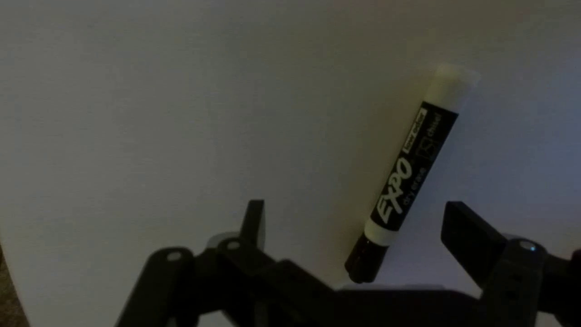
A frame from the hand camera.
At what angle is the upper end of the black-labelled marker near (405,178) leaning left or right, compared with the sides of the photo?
right by 26°
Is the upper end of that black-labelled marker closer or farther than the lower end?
closer
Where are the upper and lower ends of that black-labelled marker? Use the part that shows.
(459,66) and (355,282)
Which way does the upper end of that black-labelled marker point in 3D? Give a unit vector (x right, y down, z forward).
x=0.30, y=-0.89, z=-0.35
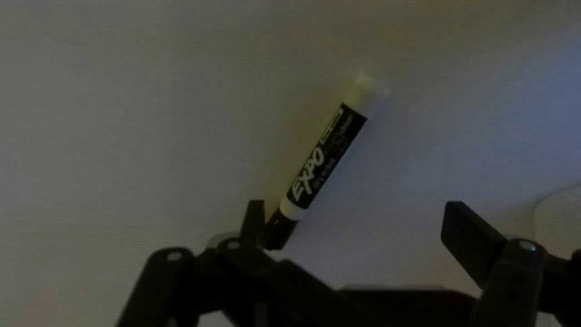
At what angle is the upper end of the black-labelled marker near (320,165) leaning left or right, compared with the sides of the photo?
right by 34°
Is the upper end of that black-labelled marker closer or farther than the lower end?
closer
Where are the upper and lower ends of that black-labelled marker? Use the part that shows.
(376,82) and (265,247)
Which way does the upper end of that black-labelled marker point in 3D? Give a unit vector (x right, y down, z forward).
x=0.50, y=-0.79, z=-0.35
